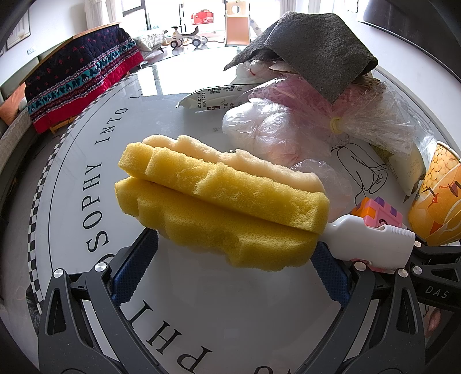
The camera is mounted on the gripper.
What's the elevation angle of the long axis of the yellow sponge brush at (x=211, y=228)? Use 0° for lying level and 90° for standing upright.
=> 1°.
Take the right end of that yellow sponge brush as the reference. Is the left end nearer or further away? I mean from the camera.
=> Further away.
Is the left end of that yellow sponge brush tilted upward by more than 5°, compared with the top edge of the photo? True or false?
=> True.
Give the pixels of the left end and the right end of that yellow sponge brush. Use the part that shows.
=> (x=113, y=188) and (x=312, y=257)
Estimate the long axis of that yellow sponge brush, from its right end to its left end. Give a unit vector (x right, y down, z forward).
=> x=-0.95, y=-0.28, z=0.17
